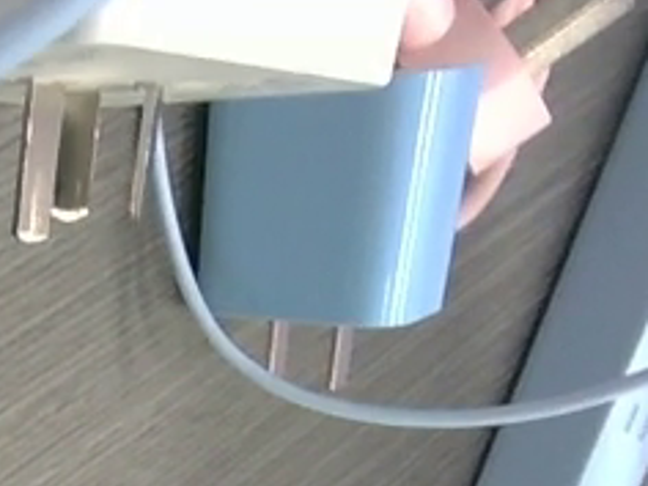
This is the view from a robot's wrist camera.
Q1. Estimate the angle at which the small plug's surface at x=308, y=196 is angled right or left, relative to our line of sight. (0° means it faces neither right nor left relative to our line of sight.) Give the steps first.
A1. Normal (right, down, forward): x=-0.47, y=0.14, z=-0.87
Result: 29 degrees left

